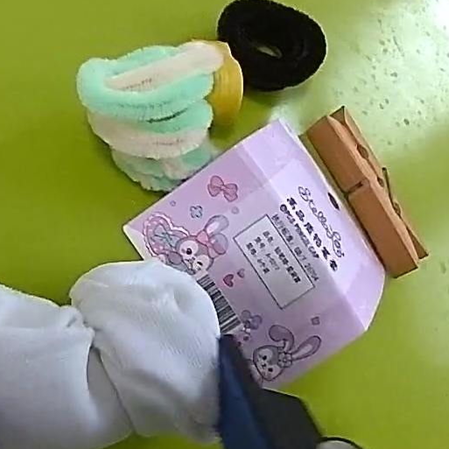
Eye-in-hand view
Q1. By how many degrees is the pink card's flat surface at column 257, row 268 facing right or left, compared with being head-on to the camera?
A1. Right by 4°.

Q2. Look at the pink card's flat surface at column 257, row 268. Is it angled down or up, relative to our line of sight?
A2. Down.

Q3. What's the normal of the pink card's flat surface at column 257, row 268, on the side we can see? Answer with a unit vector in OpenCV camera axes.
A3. [0.01, 0.08, -1.00]

